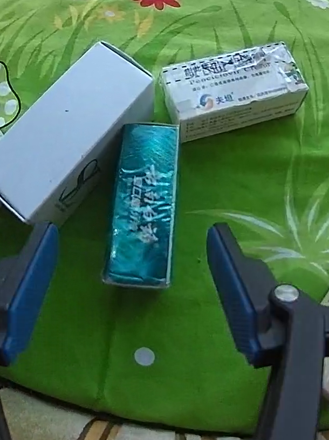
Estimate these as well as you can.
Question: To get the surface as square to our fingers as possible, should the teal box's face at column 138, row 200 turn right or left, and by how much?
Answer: Turn it right by 5 degrees

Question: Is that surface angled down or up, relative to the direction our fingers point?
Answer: Up

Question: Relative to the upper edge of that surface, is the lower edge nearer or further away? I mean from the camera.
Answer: Nearer

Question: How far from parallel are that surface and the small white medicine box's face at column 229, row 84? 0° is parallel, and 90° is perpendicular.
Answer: 2 degrees

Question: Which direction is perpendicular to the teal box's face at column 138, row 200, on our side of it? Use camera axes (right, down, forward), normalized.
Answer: (0.02, -0.15, -0.99)

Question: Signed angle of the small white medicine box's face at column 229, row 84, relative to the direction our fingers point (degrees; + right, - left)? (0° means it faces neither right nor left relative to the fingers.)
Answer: -7

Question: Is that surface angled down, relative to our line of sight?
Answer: No

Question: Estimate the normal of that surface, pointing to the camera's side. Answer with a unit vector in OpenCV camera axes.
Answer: (0.00, -0.19, -0.98)

